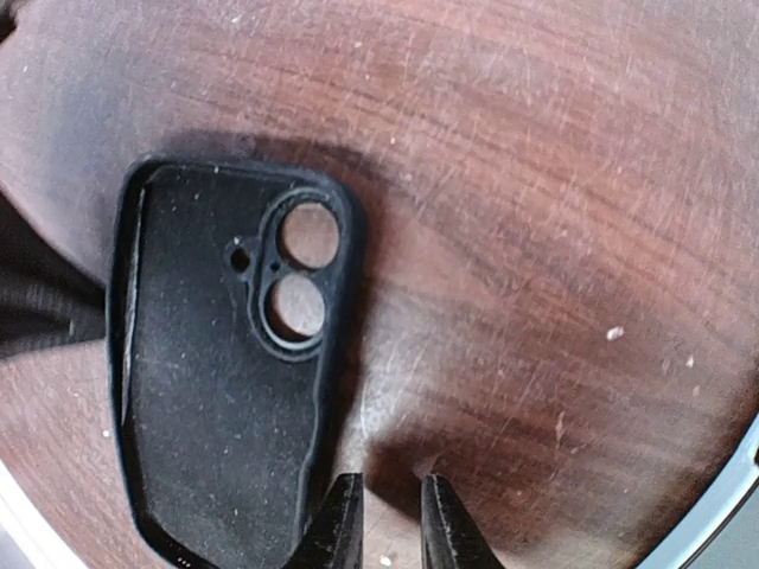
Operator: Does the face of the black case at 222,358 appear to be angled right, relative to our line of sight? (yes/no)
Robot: no
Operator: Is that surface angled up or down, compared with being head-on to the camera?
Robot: down
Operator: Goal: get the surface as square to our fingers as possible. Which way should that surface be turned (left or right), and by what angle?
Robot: turn it right by 15°
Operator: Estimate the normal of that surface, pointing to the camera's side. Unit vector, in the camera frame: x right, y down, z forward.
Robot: x=-0.28, y=0.10, z=-0.96
